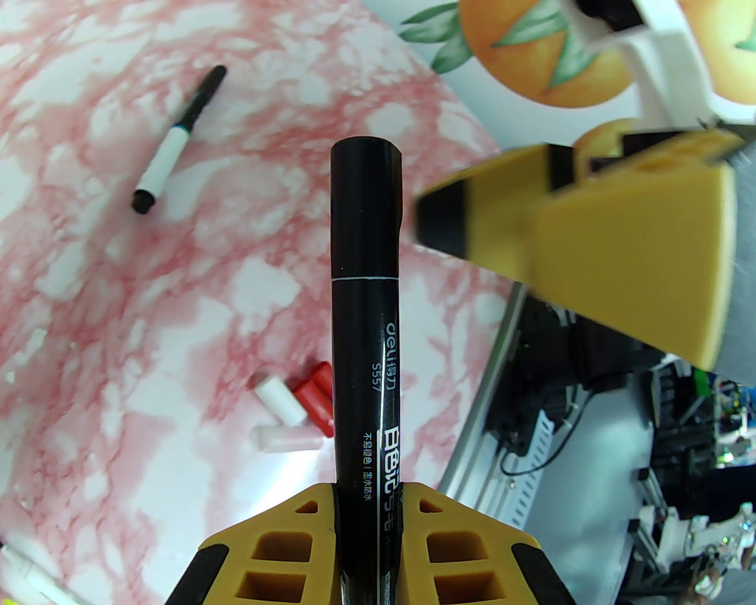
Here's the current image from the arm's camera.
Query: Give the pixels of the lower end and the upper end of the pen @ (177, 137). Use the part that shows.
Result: (137, 212) and (223, 65)
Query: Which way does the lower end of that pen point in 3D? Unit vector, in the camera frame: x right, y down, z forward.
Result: (-0.11, 0.90, -0.41)
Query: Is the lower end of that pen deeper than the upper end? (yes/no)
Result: no
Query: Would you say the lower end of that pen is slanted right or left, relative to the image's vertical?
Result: left
